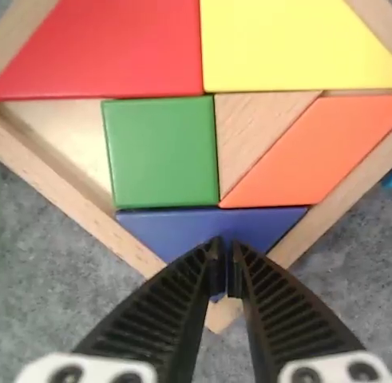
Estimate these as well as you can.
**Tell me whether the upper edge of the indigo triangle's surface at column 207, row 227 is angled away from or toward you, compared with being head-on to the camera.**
toward

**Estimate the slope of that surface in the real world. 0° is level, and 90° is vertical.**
3 degrees

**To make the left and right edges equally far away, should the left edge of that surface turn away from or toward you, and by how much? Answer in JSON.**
{"turn": "toward", "degrees": 5}

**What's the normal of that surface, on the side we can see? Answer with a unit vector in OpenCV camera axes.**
(-0.11, 0.28, -0.95)

